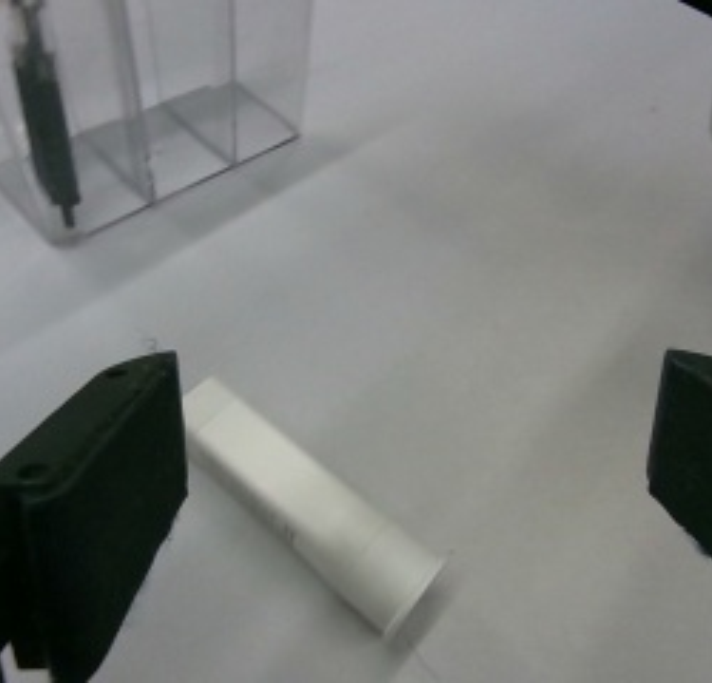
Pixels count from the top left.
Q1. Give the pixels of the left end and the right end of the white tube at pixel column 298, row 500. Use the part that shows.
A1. column 186, row 396 and column 414, row 607

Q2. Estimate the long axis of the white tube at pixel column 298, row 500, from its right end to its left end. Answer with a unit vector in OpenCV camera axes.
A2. (-0.75, -0.59, 0.31)

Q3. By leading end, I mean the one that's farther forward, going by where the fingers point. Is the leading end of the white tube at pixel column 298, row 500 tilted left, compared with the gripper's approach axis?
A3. Yes.

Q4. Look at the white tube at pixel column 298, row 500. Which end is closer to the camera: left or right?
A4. Right.

